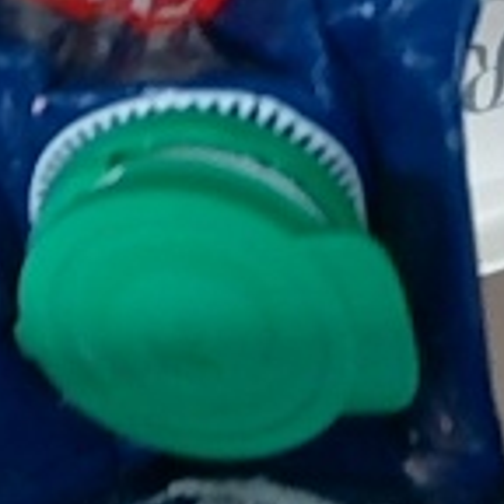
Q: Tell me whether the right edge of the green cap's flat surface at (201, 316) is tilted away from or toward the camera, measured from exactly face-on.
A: toward the camera
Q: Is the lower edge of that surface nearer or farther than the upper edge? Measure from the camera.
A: farther
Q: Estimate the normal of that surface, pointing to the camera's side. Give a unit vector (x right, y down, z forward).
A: (-0.09, 0.59, -0.80)
